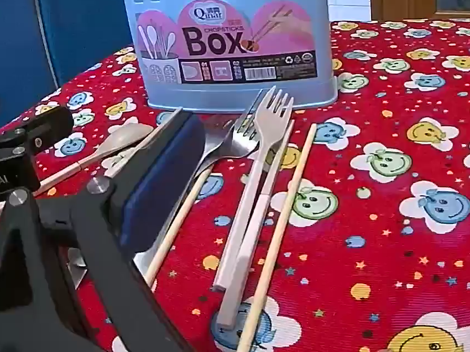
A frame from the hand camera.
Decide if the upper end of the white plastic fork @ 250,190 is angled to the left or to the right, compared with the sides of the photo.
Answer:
To the right
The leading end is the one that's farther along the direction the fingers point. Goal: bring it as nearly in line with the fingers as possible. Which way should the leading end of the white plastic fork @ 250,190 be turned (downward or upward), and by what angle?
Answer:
Turn it 6 deg downward
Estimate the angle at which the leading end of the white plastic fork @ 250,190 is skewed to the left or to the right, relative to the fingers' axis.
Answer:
2 deg to the right
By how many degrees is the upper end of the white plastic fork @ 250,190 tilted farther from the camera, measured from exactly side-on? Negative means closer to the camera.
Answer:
41
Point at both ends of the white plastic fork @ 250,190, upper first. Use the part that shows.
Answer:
283,89 and 219,289
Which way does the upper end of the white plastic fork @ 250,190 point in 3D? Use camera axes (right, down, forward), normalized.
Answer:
(0.29, -0.73, 0.61)
